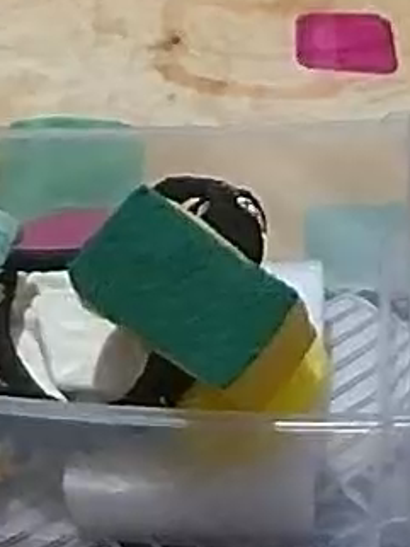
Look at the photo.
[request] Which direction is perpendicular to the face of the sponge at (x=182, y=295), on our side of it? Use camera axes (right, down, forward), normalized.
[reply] (-0.35, -0.31, -0.89)
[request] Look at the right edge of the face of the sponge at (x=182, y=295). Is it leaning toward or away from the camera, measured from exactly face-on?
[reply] toward
